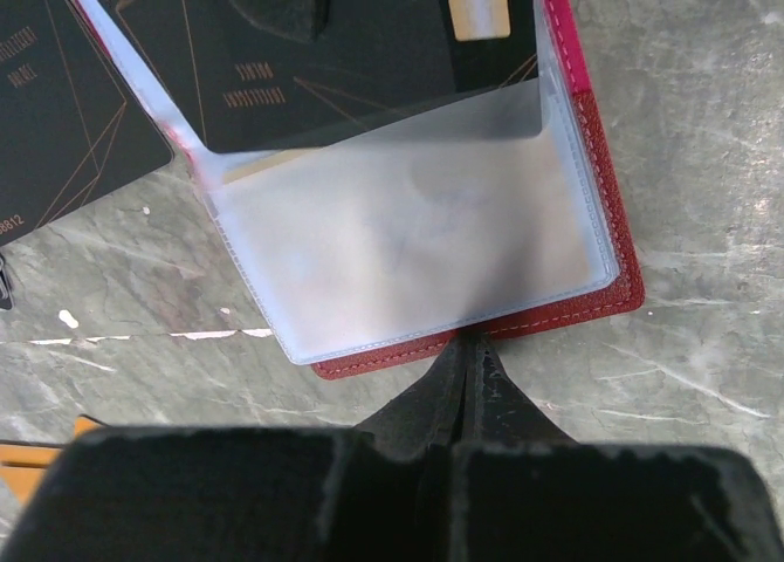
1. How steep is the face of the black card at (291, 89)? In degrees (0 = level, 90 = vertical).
10 degrees.
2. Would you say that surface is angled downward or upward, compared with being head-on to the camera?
Downward.
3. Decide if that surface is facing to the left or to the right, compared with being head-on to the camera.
To the left.
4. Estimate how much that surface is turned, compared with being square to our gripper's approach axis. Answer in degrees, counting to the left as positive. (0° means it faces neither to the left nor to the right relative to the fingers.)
5
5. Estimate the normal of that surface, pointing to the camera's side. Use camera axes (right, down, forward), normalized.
[-0.25, 0.62, -0.75]
